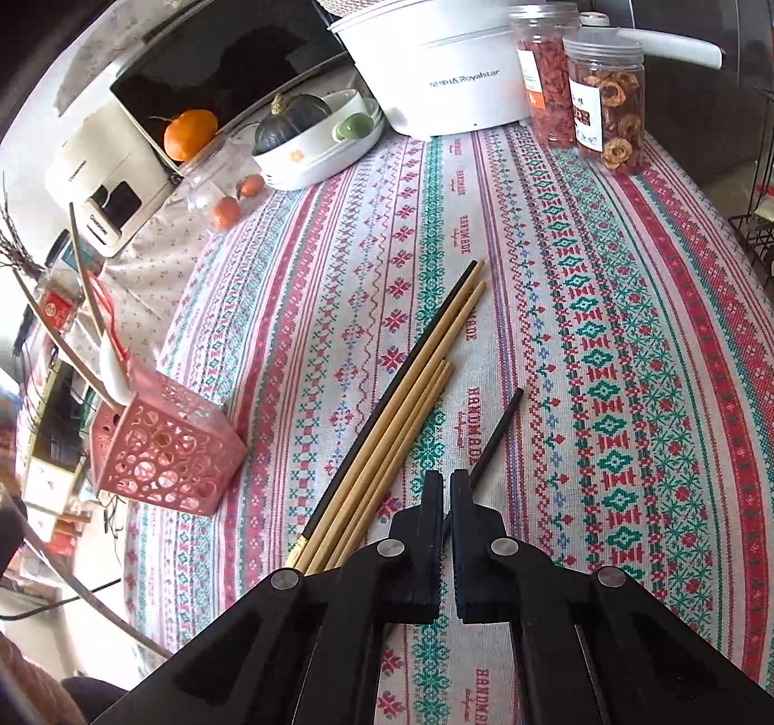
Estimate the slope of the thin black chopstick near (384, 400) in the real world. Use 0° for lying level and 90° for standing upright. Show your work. Ends: upper (475, 260); lower (301, 543)
Axis, lower to upper (right, down, forward): x=0.53, y=-0.81, z=0.24
Up: x=-0.43, y=-0.45, z=-0.78
Result: 3 deg
